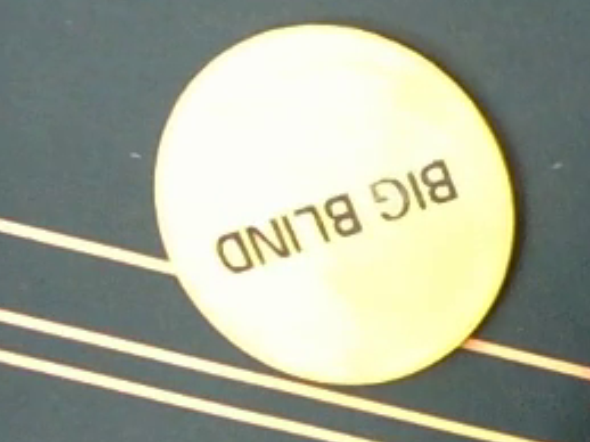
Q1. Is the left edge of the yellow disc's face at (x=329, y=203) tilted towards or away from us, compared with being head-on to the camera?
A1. away

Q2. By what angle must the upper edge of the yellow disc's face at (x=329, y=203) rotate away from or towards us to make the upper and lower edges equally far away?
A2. turn it away from us by 8 degrees

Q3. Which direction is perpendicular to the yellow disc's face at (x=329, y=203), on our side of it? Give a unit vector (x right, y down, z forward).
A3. (-0.37, 0.14, -0.92)

